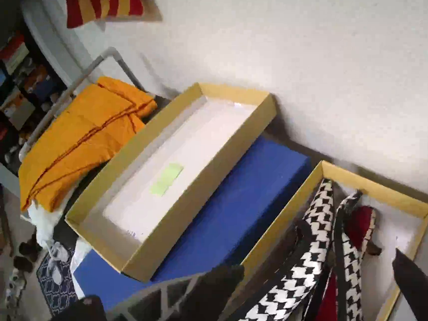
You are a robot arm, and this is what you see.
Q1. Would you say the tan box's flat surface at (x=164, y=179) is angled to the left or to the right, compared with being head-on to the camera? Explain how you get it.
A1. Normal (right, down, forward): (-0.38, -0.65, -0.66)
Result: left

